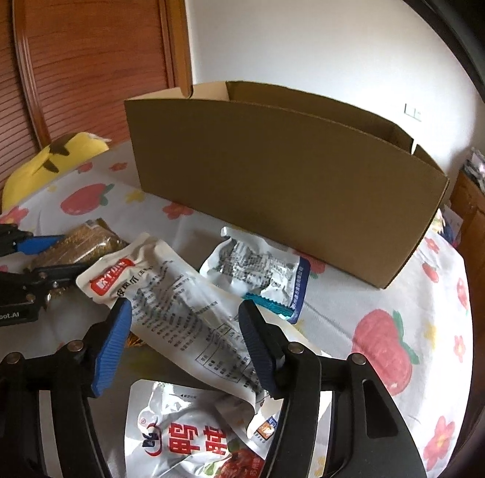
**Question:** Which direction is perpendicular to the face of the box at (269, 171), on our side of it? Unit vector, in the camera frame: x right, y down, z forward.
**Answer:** [-0.44, 0.61, -0.66]

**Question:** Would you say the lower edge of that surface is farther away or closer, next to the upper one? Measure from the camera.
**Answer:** farther away

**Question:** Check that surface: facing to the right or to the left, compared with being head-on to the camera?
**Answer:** to the left

